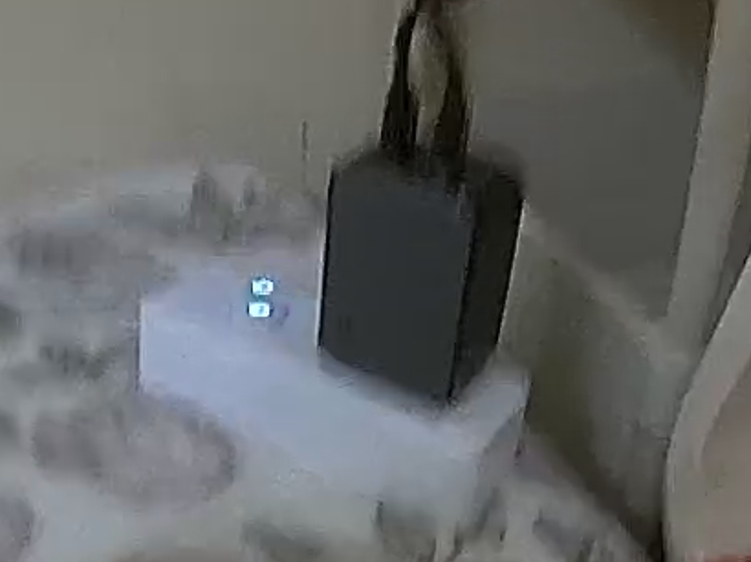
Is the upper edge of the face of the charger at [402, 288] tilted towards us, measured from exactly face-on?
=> Yep.
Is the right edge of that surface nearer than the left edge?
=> Yep.
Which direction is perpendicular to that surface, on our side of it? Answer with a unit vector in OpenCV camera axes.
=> [-0.37, 0.44, -0.82]
